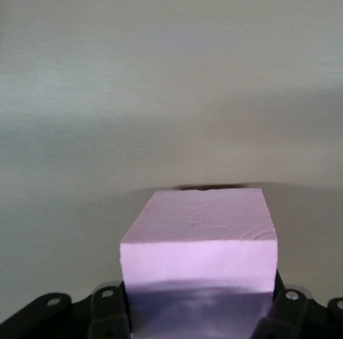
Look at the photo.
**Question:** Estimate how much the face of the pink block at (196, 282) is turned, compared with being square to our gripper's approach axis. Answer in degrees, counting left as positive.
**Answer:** -1

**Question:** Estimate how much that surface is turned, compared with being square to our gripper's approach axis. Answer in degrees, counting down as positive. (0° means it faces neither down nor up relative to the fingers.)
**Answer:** 7

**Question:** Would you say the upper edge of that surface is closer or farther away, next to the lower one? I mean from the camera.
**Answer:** closer

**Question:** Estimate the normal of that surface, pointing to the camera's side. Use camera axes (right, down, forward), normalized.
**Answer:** (-0.16, 0.20, -0.97)

